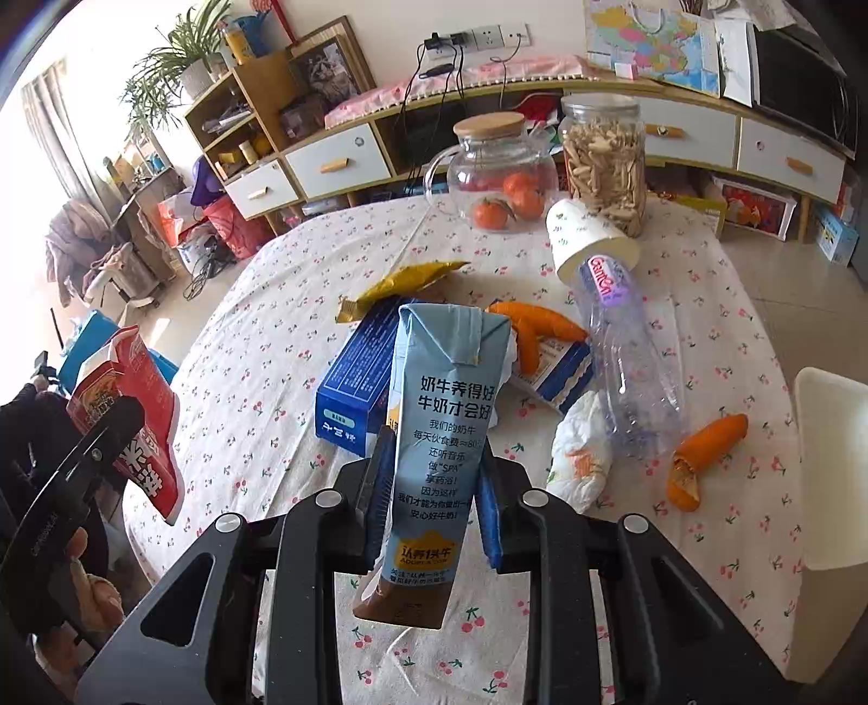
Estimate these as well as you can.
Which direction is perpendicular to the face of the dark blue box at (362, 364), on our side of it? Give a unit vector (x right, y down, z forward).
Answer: x=-0.26, y=-0.60, z=-0.76
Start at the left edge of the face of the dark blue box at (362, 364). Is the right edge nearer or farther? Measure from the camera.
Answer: Nearer.
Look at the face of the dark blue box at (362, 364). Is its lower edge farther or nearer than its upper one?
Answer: Nearer.
